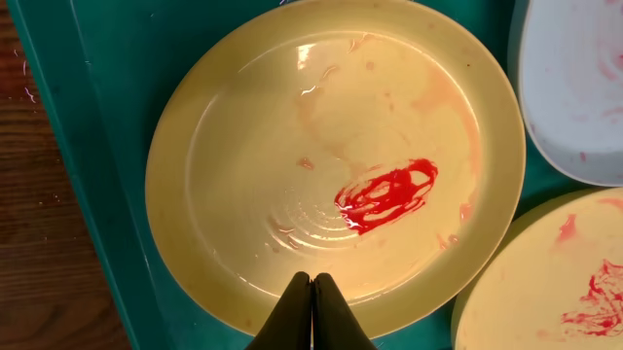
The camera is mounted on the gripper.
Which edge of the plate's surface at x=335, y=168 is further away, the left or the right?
the right edge

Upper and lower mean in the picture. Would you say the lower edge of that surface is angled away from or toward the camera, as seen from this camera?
away from the camera

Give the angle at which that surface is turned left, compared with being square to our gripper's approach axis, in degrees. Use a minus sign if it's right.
-8

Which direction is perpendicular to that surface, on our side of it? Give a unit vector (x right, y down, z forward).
(0.14, 0.37, -0.92)

